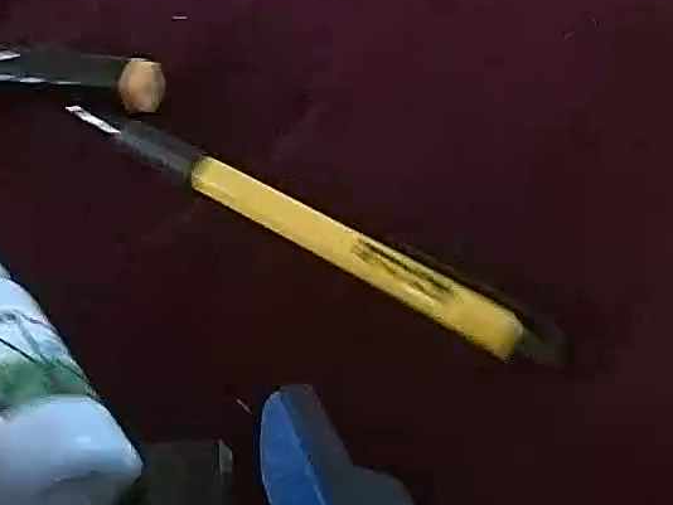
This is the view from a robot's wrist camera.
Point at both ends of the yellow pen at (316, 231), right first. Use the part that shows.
(556, 362) and (69, 106)
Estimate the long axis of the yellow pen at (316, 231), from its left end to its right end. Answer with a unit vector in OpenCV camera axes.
x=0.84, y=0.44, z=-0.32
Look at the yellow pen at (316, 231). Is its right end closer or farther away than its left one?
Closer.
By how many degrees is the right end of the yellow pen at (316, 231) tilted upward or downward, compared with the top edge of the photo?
Down by 28 degrees.
